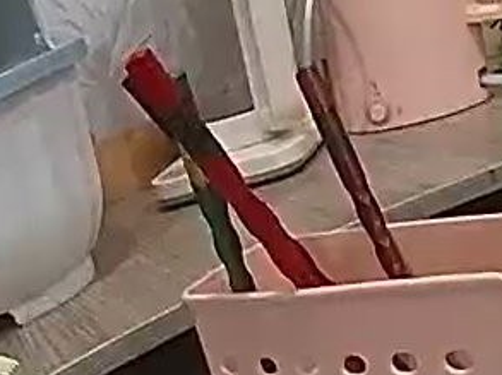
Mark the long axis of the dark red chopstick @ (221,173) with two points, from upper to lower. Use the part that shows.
(126,57) and (319,291)

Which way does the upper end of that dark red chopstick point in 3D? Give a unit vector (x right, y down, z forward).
(-0.60, -0.72, -0.35)

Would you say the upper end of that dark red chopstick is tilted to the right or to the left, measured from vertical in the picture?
To the left.

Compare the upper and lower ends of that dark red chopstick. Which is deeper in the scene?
The lower end.

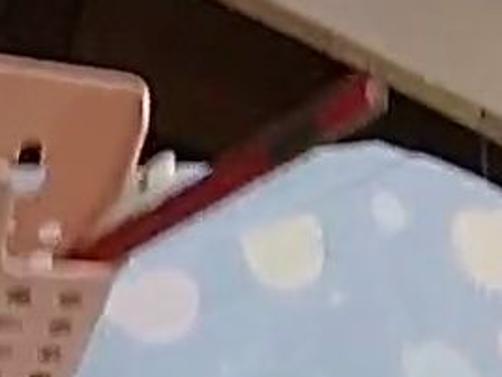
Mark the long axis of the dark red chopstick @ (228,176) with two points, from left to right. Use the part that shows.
(69,265) and (383,82)

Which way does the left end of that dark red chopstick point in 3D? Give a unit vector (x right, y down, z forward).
(-0.74, 0.40, 0.53)

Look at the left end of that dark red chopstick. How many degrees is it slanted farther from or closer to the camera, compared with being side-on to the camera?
34 degrees farther from the camera.

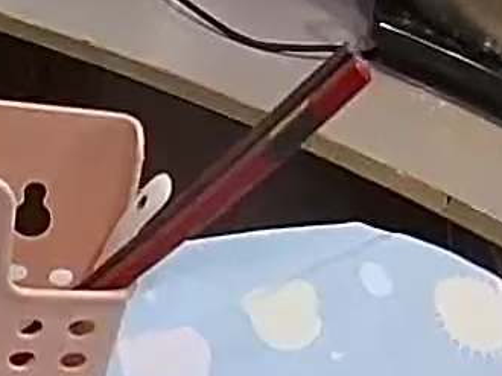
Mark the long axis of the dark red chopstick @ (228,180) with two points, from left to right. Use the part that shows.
(87,299) and (362,56)

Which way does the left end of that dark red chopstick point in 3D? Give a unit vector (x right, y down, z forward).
(-0.71, 0.56, 0.43)

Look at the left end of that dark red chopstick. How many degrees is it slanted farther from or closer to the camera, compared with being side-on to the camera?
27 degrees farther from the camera.

